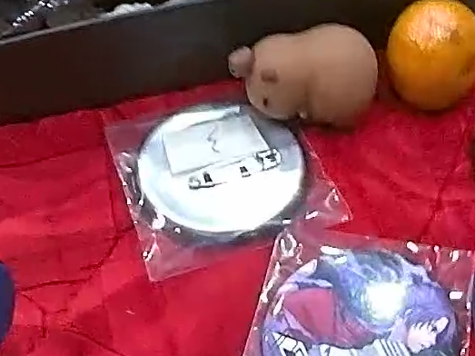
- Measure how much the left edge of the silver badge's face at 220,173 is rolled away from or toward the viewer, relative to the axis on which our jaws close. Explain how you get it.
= Normal (right, down, forward): (-0.01, -0.55, -0.84)
Line between the fingertips: (1.00, 0.00, 0.01)
Result: 1° away
